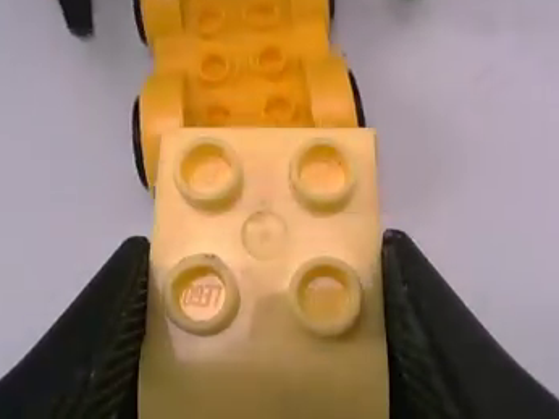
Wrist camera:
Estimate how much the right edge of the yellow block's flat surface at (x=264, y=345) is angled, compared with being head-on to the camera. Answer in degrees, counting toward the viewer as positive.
2
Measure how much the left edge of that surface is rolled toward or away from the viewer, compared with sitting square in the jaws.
2 deg away from the viewer
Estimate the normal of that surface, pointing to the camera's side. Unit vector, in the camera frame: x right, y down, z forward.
(-0.02, -0.16, -0.99)
